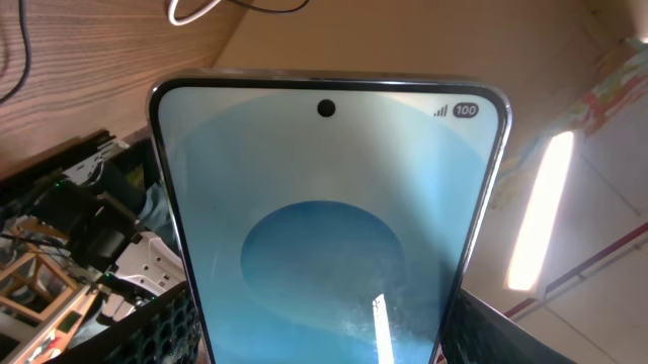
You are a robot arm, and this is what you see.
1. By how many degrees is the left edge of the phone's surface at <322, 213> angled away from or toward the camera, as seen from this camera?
2 degrees away.
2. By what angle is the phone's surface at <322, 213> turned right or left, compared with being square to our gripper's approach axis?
1 degree left.
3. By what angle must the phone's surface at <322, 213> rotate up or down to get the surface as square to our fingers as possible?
0 degrees.
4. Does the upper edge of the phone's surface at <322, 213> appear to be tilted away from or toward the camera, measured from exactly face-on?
Toward.
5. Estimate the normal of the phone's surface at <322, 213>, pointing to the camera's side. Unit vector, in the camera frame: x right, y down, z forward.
[-0.03, 0.44, -0.90]
